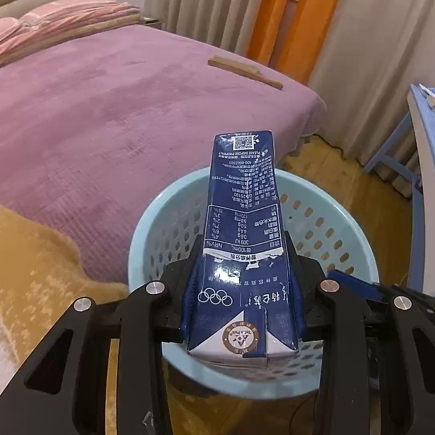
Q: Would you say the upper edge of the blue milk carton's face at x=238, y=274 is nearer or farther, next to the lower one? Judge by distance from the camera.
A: farther
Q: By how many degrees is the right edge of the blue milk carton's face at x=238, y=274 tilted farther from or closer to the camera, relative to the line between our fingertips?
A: closer by 3°
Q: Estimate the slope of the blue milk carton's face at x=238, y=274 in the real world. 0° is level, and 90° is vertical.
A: 15°
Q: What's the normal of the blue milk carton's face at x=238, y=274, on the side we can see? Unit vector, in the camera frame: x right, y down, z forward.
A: [-0.11, -0.61, -0.79]
